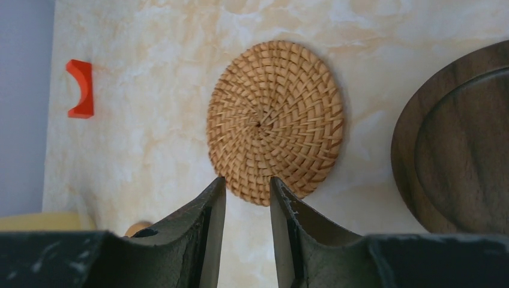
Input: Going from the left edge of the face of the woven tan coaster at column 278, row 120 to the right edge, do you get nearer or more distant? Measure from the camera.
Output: Nearer.
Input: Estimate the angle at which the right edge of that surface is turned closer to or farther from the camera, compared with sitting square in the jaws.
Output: 38 deg closer to the camera.
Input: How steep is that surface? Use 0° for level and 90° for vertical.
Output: 1 deg.
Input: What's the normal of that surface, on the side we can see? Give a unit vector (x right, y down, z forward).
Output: (-0.60, -0.01, -0.80)
